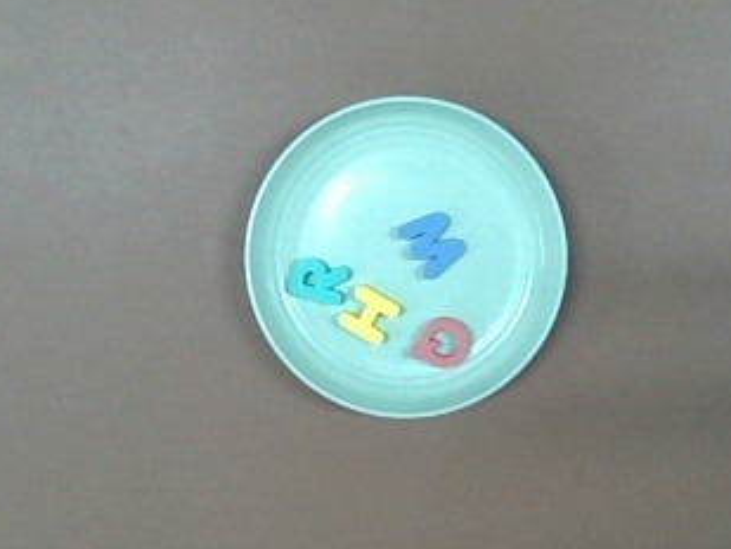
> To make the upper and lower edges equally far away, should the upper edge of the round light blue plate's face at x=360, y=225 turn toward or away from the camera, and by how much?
Turn it 2 degrees away from the camera
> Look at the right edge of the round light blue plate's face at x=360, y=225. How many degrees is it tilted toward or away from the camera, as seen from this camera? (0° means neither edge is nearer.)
2 degrees toward the camera
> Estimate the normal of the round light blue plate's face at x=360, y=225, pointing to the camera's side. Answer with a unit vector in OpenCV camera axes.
[-0.04, 0.09, -1.00]
